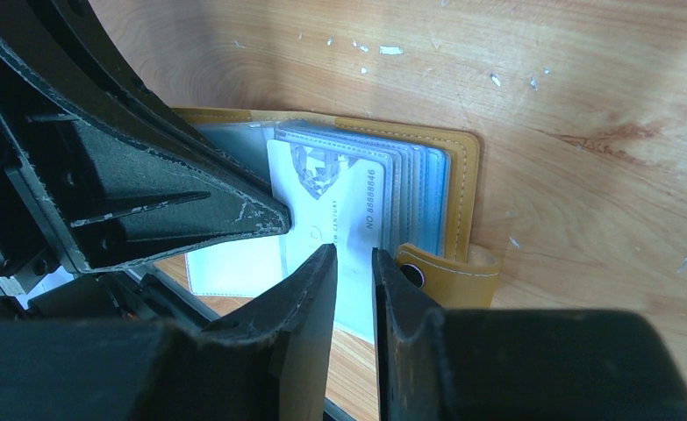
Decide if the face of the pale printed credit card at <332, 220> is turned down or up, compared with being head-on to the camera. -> down
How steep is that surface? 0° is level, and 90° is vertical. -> 6°
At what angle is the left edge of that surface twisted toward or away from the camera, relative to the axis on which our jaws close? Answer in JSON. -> {"direction": "away", "degrees": 27}
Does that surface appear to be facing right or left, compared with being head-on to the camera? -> left
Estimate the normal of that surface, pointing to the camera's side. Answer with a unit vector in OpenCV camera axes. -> x=-0.51, y=0.38, z=-0.77
